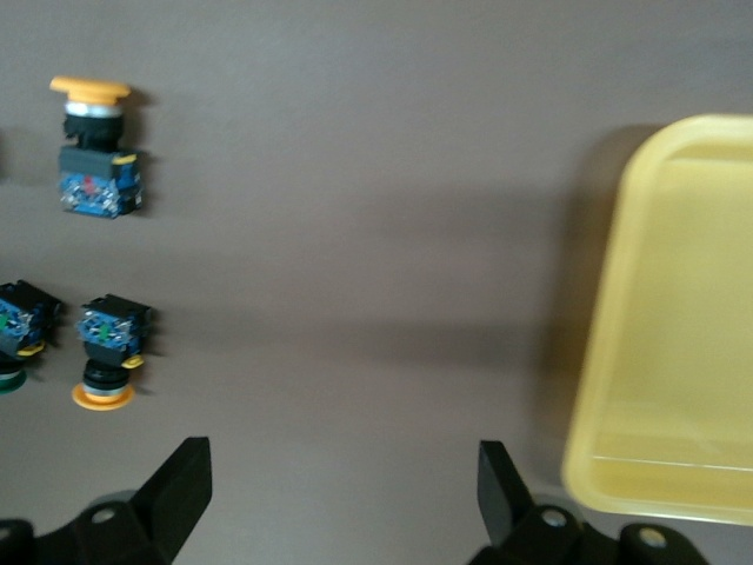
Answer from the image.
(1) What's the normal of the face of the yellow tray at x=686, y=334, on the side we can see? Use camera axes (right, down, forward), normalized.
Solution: x=-0.07, y=0.32, z=-0.95
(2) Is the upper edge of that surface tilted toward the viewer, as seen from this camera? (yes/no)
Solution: Yes
